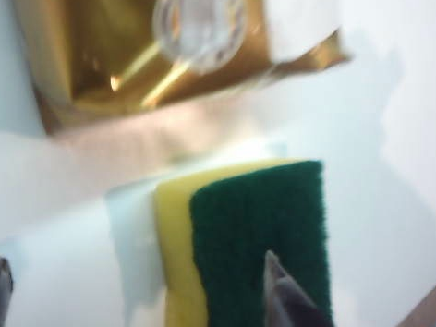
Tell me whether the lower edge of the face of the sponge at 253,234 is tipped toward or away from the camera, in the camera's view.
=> Away.
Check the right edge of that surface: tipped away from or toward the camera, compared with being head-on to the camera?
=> Away.
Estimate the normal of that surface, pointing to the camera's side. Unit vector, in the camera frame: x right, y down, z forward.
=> x=0.61, y=0.09, z=-0.78
